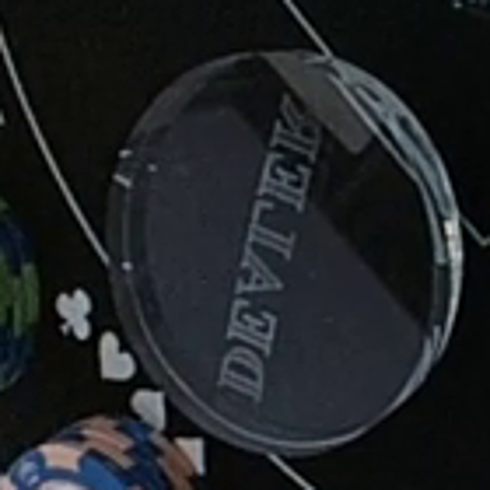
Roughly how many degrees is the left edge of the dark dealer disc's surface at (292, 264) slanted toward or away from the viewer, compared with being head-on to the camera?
away by 31 degrees
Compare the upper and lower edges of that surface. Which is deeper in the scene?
lower
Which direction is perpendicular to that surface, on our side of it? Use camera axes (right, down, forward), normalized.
[-0.54, 0.16, -0.83]
